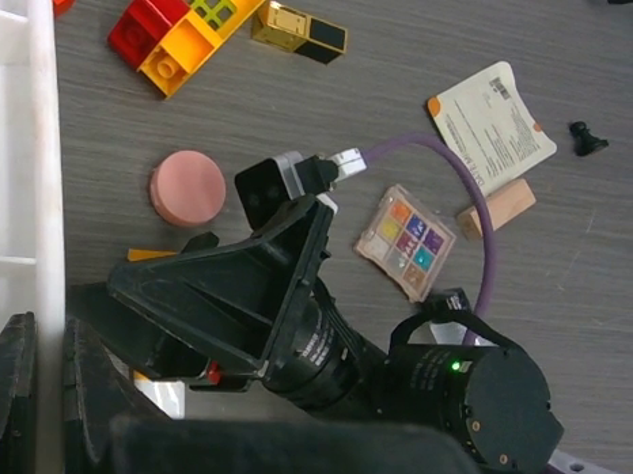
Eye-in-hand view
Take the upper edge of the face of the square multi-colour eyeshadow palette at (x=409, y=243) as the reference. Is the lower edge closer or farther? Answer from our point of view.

Closer

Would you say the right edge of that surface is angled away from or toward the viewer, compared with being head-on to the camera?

Away from the viewer

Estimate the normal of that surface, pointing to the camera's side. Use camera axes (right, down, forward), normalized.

[0.62, -0.19, -0.76]

